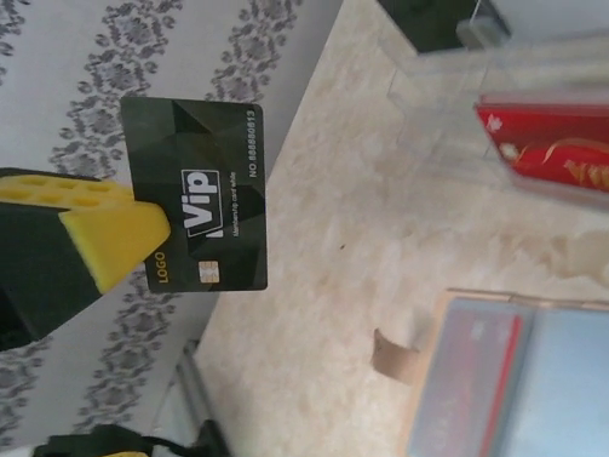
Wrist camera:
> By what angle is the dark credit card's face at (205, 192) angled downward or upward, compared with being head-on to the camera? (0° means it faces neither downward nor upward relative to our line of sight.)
16° down
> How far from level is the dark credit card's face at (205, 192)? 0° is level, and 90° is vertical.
80°
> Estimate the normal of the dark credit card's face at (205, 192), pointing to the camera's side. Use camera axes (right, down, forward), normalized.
[0.08, 0.34, -0.94]
